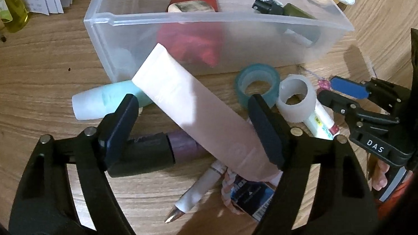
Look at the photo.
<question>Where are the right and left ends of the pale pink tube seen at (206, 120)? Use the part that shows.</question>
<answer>(273, 177) and (144, 56)</answer>
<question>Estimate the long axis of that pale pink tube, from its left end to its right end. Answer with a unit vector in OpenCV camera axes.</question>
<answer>x=0.70, y=0.68, z=0.20</answer>
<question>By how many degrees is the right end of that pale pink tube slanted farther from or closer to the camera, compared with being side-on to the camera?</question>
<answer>15° farther.</answer>
